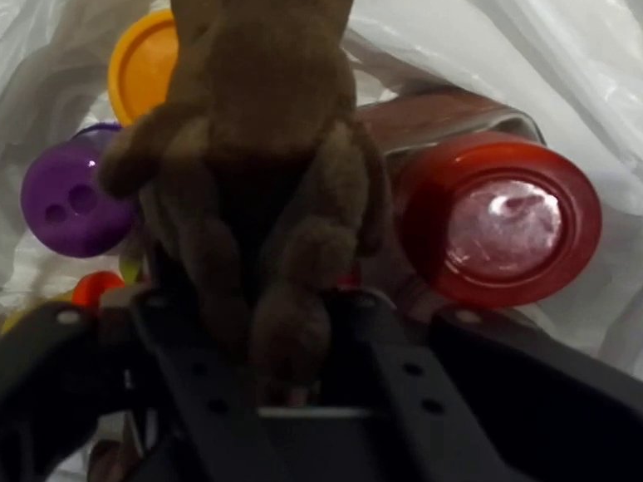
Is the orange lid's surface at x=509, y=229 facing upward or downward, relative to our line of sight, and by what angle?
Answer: 17 degrees down
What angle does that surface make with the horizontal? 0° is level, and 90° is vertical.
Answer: 3 degrees
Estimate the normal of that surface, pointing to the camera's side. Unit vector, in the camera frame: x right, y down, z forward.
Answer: (0.06, 0.30, -0.95)
